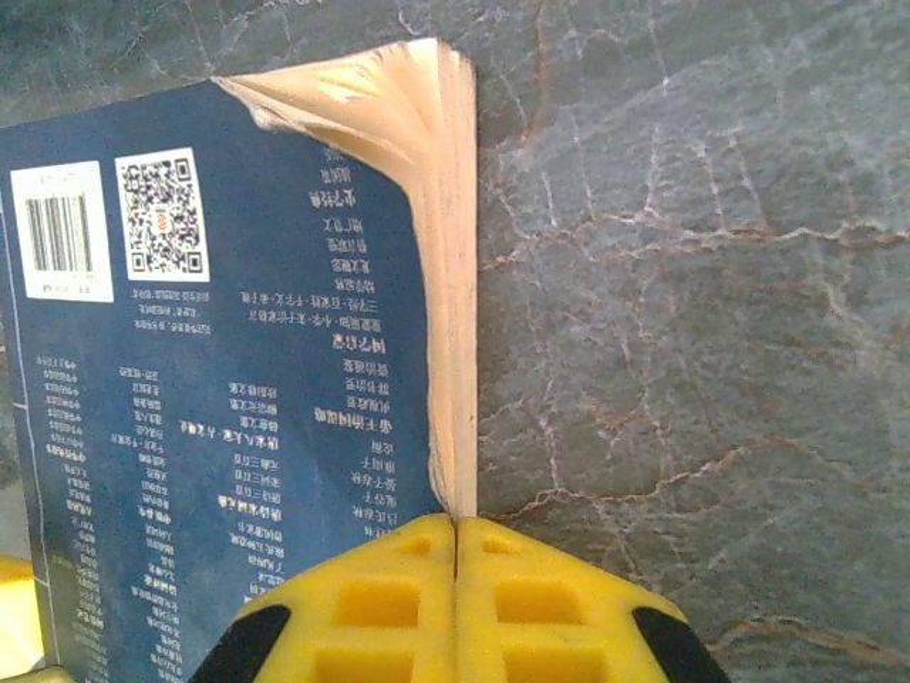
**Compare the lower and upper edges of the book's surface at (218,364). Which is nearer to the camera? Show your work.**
Normal (right, down, forward): x=-0.43, y=0.13, z=-0.89
Result: the upper edge

